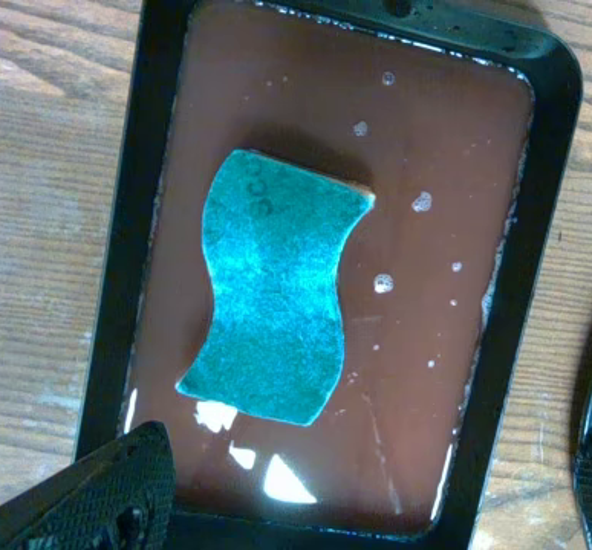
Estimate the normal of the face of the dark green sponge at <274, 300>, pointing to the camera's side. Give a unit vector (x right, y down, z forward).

(0.03, 0.17, -0.99)

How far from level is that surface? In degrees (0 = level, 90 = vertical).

6°

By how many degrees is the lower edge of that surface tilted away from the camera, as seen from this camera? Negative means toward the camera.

12

